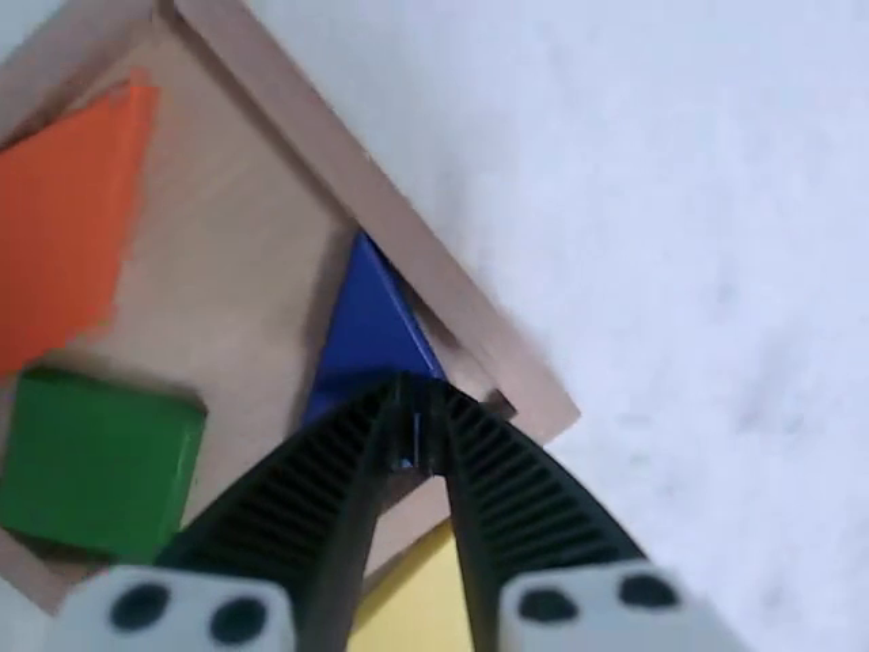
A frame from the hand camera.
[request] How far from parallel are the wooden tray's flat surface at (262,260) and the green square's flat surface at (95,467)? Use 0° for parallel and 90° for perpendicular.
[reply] 3°.
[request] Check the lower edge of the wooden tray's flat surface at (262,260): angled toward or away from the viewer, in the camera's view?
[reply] Away.
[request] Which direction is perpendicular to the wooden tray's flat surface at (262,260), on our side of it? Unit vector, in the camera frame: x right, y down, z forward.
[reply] [-0.05, 0.26, -0.96]
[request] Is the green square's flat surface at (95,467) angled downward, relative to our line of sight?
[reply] Yes.
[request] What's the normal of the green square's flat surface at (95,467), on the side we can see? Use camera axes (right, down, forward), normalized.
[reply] [0.00, 0.22, -0.98]
